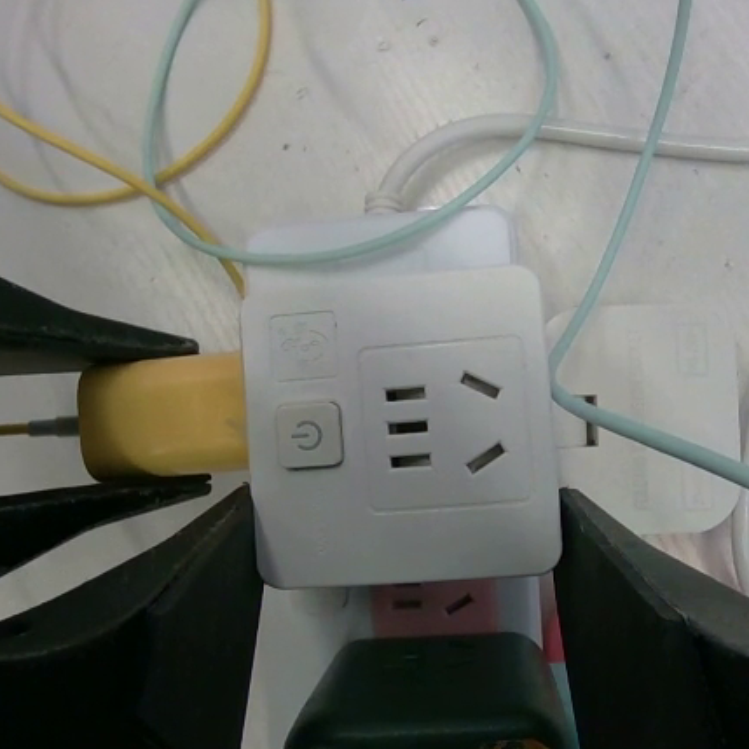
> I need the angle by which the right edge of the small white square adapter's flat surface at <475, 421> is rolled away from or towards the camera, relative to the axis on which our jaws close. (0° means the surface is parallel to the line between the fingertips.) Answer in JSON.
{"direction": "towards", "degrees": 6}
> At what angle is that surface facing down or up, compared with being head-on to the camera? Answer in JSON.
{"direction": "up", "degrees": 1}
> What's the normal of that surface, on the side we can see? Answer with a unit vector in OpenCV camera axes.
x=-0.17, y=-0.09, z=-0.98
